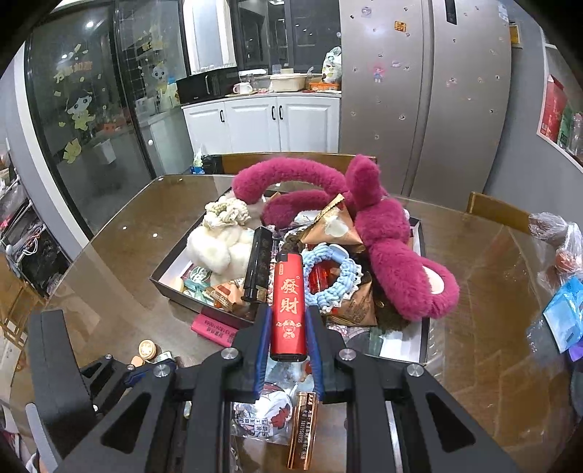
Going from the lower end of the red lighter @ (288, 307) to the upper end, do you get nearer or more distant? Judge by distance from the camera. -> more distant
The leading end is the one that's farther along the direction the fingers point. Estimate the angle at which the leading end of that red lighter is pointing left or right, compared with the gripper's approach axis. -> 1° left
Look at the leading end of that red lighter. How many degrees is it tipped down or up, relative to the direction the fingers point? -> 34° up
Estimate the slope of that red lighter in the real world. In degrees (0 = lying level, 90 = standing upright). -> 1°
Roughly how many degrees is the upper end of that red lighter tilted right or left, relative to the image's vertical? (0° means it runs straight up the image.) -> 1° left
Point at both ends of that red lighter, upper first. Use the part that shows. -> (287, 253) and (289, 361)
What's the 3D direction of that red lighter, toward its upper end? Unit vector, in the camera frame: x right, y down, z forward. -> (-0.02, -0.71, 0.71)
